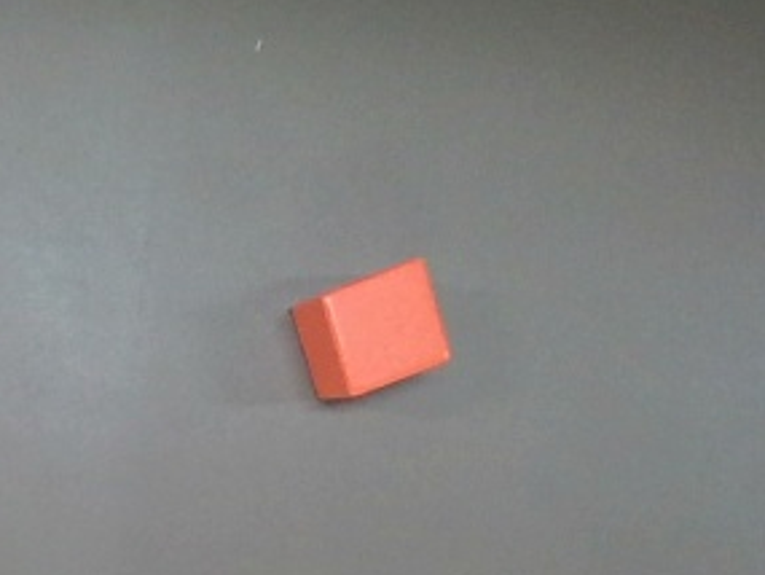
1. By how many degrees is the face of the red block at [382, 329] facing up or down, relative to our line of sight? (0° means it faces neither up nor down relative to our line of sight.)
Up by 5 degrees
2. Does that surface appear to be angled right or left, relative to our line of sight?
Right
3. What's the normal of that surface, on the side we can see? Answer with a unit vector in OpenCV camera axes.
[0.34, -0.12, -0.93]
